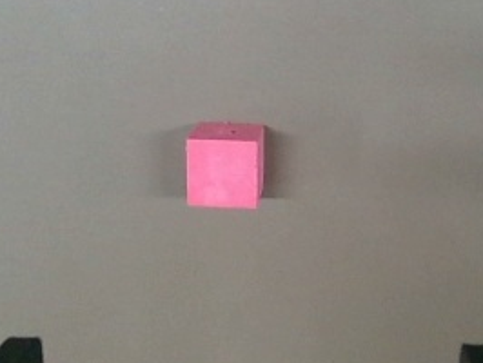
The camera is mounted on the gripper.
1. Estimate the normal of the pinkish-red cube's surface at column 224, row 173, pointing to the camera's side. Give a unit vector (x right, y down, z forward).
(-0.16, 0.30, -0.94)
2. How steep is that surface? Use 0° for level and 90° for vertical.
3 deg
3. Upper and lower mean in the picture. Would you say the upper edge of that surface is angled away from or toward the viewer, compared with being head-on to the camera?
toward
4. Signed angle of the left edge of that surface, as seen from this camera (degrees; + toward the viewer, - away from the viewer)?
-11
